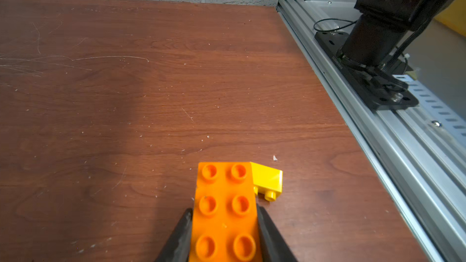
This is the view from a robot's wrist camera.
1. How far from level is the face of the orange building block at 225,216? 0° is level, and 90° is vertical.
7°
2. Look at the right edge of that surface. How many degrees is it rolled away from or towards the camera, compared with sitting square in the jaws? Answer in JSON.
{"direction": "towards", "degrees": 4}
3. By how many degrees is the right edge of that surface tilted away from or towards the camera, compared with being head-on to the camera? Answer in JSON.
{"direction": "towards", "degrees": 4}
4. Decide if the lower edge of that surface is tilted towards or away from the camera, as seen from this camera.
Towards
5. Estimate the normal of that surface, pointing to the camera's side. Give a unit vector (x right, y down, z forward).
(-0.03, -0.60, -0.80)
